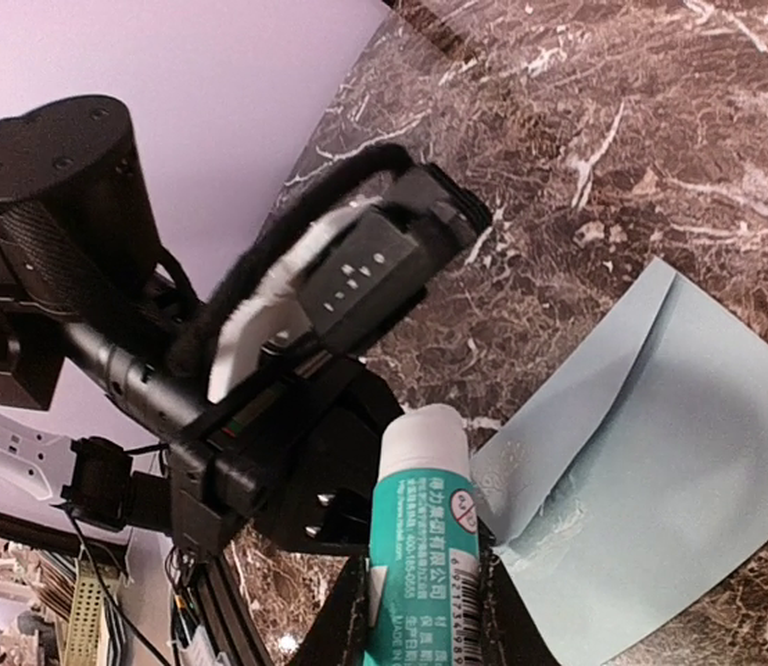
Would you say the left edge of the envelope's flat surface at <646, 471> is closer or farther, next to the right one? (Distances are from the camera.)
farther
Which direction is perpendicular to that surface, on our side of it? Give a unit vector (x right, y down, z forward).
[-0.75, -0.35, -0.57]
